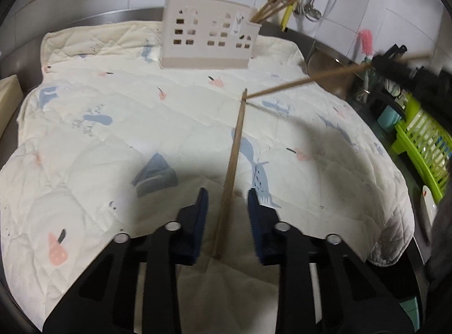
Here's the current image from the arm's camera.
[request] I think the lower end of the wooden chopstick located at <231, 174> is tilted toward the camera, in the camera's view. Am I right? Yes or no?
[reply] Yes.
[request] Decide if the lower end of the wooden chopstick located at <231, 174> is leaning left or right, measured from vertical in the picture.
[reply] Left.
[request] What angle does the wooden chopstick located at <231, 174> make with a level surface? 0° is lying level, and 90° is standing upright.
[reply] 0 degrees.
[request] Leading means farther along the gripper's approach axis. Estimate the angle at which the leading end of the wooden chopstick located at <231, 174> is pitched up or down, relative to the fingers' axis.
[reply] Up by 31 degrees.
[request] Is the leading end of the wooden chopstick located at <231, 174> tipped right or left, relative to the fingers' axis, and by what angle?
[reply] Right by 10 degrees.
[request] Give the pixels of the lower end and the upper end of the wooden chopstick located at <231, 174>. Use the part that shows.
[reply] <215, 258> and <245, 88>
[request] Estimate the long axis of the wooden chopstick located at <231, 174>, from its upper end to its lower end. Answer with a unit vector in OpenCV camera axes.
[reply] (-0.16, 0.78, -0.61)
